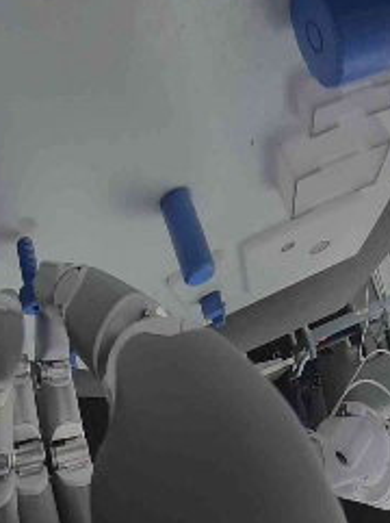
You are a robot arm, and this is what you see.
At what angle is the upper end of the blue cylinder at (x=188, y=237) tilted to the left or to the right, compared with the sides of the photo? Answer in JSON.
{"direction": "left", "degrees": 19}

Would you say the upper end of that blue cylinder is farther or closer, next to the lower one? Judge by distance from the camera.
Farther.

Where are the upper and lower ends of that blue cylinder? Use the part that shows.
(x=171, y=191) and (x=202, y=283)

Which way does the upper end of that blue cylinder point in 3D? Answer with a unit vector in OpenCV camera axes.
x=-0.33, y=-0.83, z=0.44

